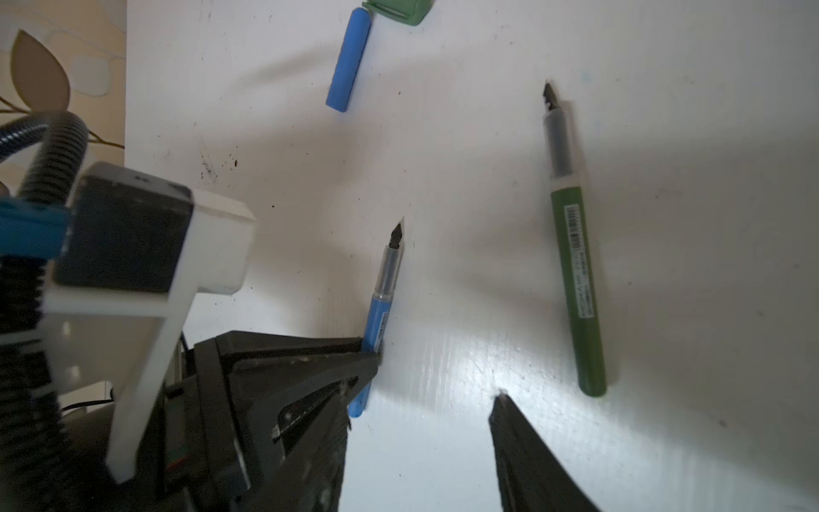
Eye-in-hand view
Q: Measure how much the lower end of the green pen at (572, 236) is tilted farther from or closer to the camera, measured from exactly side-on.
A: 4° closer
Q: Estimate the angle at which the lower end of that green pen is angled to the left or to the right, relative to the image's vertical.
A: 8° right
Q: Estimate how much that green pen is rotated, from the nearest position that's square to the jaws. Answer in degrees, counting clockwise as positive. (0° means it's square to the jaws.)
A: -7
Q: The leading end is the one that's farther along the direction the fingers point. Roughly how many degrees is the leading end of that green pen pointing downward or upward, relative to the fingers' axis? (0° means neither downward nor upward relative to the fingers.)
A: 59° up
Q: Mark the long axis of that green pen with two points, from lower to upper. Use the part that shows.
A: (594, 396) and (551, 80)
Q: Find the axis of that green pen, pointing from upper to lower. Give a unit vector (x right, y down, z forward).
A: x=0.10, y=0.99, z=-0.05
